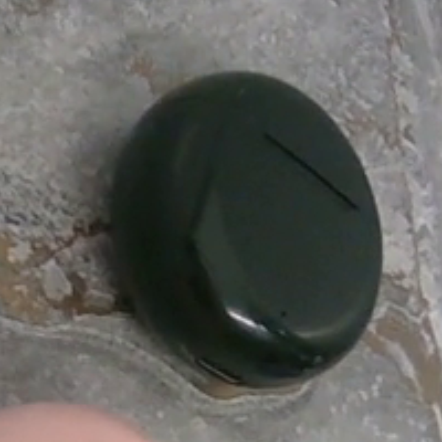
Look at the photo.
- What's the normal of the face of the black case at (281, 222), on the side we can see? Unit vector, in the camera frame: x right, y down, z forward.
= x=0.69, y=-0.26, z=-0.68
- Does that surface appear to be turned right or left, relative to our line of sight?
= right
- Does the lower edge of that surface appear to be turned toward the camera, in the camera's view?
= yes
